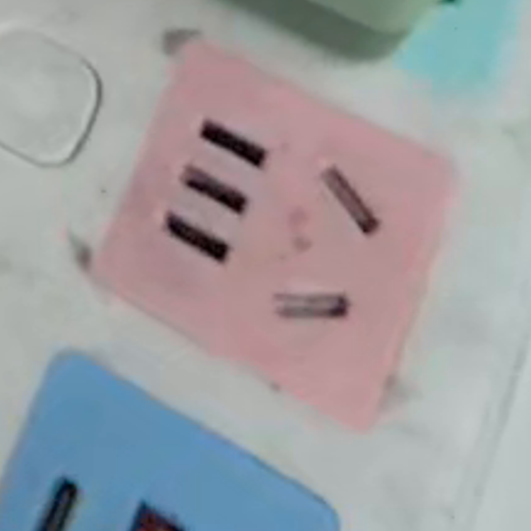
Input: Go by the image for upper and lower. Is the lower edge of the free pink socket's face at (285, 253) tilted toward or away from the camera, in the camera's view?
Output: Toward the camera
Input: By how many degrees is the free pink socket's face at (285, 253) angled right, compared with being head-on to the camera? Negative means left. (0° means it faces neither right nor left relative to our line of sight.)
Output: 6
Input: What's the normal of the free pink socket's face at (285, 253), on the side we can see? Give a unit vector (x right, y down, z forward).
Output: [0.09, -0.28, -0.96]
